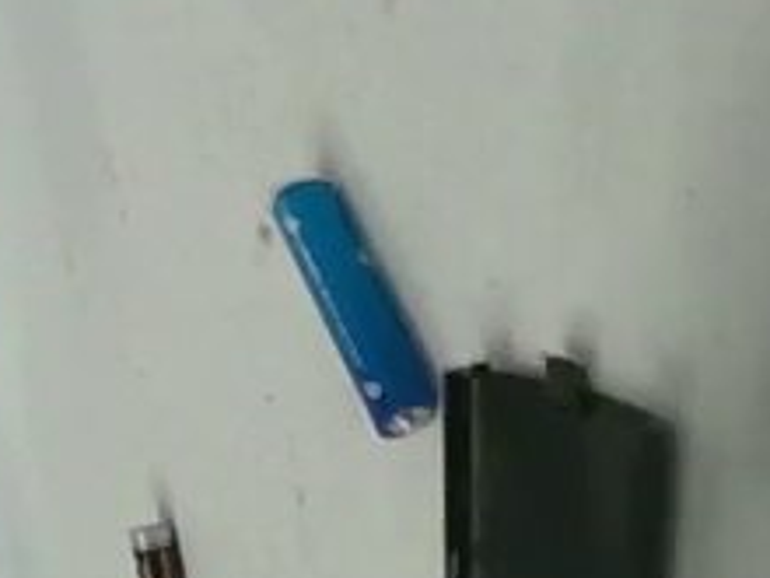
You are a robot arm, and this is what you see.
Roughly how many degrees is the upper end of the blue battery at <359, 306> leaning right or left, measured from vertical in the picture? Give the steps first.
Ends: upper <296, 180>; lower <420, 428>
Result: Left by 27°.
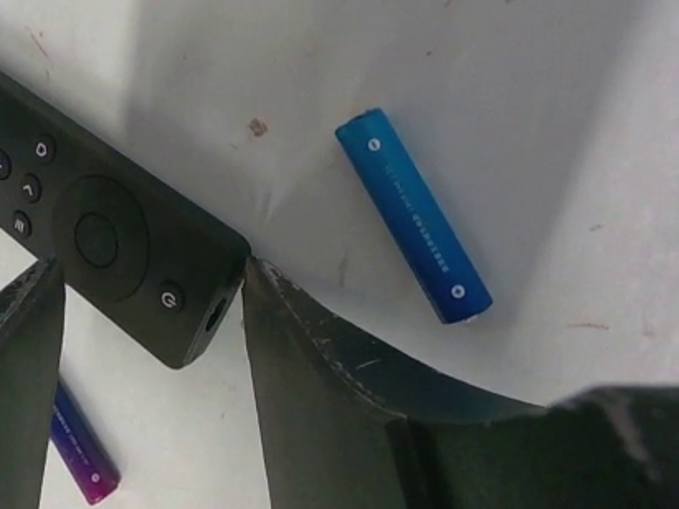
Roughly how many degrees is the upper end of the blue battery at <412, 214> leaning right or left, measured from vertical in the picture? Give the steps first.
Ends: upper <358, 116>; lower <469, 318>
Result: Left by 29°.
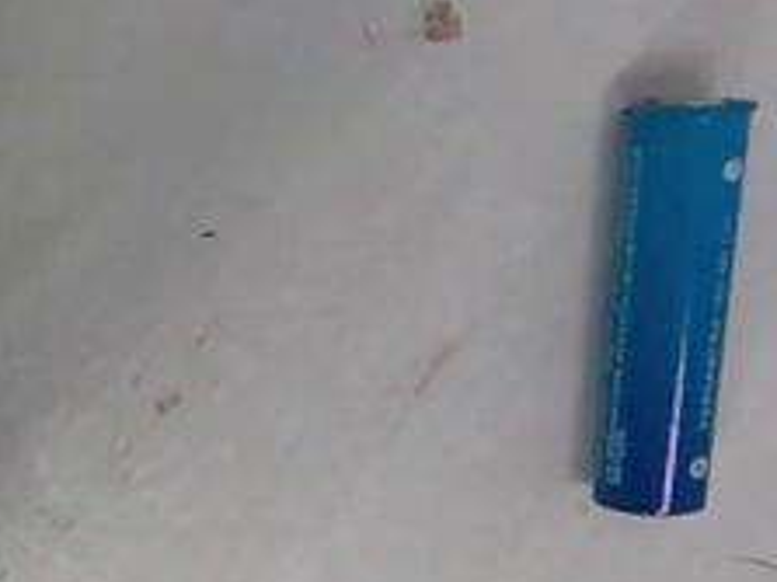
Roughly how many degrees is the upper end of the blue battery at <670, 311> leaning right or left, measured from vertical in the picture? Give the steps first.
Ends: upper <686, 99>; lower <653, 514>
Result: Right by 5°.
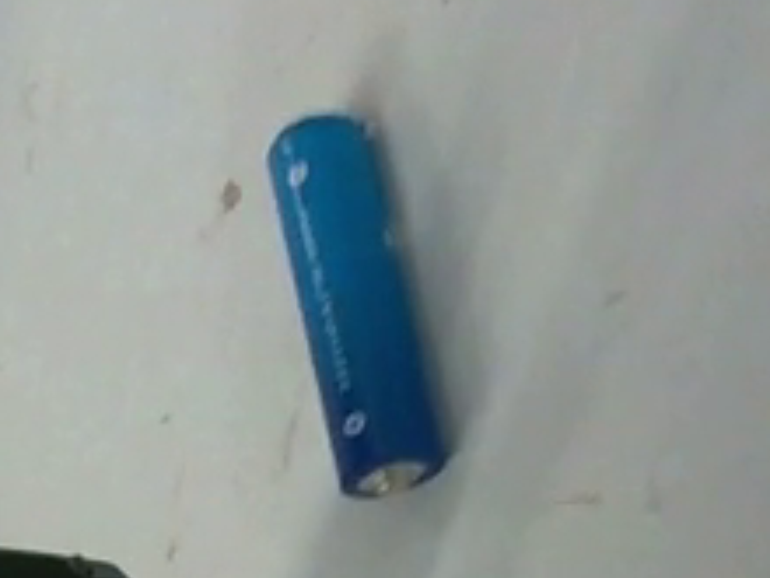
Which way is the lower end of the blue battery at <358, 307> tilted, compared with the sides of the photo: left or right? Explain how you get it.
Ends: lower <407, 489>; upper <307, 117>
Result: Right.
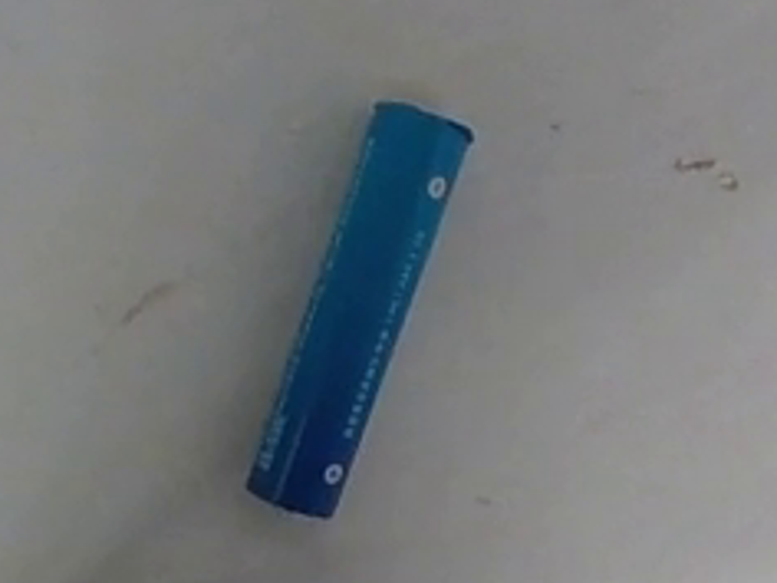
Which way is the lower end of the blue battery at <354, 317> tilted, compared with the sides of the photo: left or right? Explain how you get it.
Ends: lower <285, 510>; upper <427, 110>
Result: Left.
